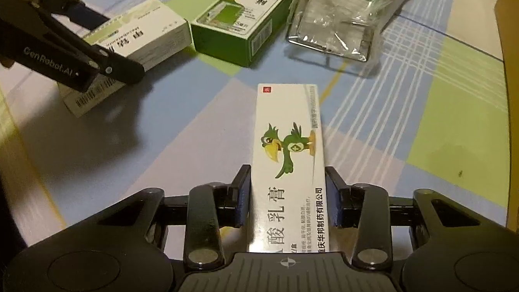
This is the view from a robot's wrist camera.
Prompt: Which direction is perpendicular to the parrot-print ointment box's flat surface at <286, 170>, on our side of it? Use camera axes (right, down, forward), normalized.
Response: x=-0.09, y=-0.49, z=-0.87

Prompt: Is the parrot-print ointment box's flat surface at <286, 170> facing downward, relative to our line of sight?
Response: No

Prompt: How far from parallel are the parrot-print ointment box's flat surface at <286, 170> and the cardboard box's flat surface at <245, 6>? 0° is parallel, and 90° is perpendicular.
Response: 2 degrees

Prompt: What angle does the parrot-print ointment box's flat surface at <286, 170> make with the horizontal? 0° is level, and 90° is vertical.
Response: 1 degree

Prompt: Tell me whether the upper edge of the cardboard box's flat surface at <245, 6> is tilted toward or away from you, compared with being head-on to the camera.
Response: Away

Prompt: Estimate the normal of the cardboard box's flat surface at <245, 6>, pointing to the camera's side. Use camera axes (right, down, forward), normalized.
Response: x=-0.05, y=-0.49, z=-0.87

